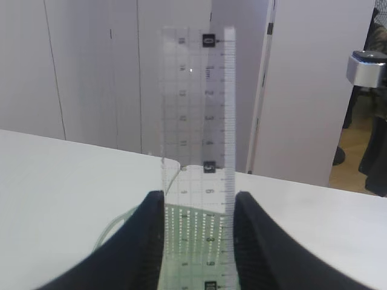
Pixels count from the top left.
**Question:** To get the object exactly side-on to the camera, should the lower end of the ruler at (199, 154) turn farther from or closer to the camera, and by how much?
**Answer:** Turn it 13 deg closer to the camera.

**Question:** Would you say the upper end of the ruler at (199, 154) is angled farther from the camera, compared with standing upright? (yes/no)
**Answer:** Yes.

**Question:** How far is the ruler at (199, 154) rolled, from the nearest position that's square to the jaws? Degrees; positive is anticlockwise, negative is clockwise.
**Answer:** 1

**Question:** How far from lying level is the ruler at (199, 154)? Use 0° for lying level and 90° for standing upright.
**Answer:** 74 deg.

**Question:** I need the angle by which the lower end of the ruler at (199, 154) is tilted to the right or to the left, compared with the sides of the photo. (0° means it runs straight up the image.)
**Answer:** 0 deg.

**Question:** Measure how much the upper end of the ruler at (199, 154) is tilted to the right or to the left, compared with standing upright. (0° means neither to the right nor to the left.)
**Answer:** 3 deg left.

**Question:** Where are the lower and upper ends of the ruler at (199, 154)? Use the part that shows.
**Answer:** (201, 289) and (198, 27)

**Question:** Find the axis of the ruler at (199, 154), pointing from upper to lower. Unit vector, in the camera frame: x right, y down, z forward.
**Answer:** (0.01, 0.99, 0.15)

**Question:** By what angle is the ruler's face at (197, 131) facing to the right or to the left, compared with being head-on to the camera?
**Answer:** 3 deg right.

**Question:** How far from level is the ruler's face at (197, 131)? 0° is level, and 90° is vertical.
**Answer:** 74 deg.

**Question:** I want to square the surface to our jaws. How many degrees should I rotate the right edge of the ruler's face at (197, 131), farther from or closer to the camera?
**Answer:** Turn it 3 deg closer to the camera.

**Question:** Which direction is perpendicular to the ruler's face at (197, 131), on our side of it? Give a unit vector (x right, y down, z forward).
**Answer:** (0.04, 0.15, -0.99)

